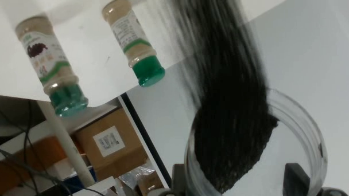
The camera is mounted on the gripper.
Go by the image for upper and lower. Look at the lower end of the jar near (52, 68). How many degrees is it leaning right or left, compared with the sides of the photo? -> Right by 25 degrees
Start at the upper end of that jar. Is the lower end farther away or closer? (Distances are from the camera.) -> Closer
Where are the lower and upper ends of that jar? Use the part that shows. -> (74, 113) and (29, 18)
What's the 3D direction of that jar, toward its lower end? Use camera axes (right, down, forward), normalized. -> x=0.42, y=0.90, z=-0.14
